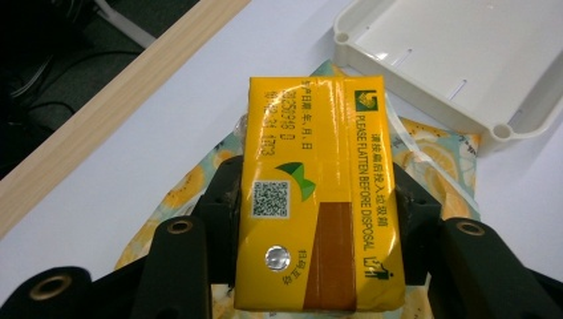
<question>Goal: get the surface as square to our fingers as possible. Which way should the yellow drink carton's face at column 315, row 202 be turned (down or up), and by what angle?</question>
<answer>Turn it down by 39°.</answer>
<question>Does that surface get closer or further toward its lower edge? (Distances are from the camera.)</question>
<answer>Closer.</answer>
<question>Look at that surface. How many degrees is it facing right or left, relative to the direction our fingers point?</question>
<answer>Left by 3°.</answer>
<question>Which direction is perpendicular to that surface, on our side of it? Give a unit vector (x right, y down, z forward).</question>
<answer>x=-0.03, y=-0.35, z=-0.94</answer>
